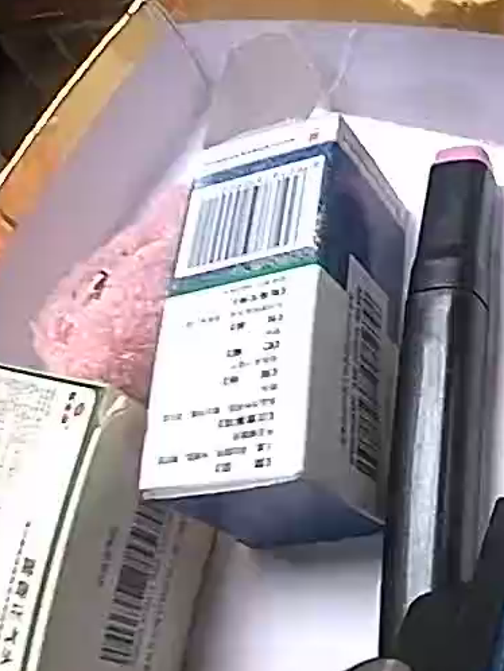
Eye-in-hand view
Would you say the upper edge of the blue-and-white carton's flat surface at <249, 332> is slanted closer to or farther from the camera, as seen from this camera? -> Farther from the camera.
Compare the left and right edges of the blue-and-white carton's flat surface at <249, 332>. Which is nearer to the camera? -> The right edge.
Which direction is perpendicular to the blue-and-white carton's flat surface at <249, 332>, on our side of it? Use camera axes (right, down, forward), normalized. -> (-0.53, -0.44, -0.72)
